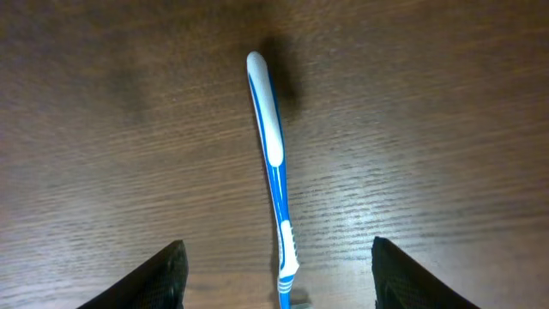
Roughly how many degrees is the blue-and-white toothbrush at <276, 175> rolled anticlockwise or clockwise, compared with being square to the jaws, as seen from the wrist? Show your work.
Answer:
Ends: upper <258, 51>; lower <295, 307>
Axis, lower to upper (right, down, forward): (-0.13, -0.90, -0.41)
Fingers: (0.00, -0.42, 0.91)
Result: 8 degrees anticlockwise
